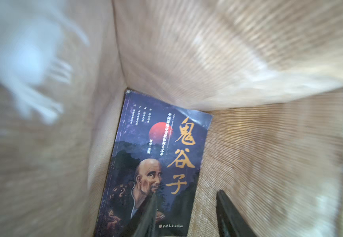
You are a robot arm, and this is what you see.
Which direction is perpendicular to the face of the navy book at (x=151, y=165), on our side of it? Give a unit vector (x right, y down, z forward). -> x=0.18, y=0.03, z=-0.98
